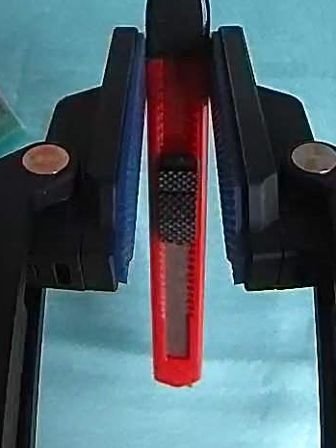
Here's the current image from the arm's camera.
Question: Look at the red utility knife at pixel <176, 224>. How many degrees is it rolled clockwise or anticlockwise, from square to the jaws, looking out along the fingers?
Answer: 0 degrees

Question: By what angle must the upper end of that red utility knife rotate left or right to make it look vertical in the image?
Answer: 0 degrees

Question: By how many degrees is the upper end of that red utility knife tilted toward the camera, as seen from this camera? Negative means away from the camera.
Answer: 33

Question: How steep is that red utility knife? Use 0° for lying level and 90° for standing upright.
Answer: 40 degrees

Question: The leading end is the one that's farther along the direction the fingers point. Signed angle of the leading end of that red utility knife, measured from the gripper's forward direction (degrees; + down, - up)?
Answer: -73

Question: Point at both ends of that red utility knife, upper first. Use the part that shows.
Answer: <176, 59> and <176, 385>

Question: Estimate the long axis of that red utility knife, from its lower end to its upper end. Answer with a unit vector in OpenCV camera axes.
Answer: x=0.00, y=-0.87, z=-0.50

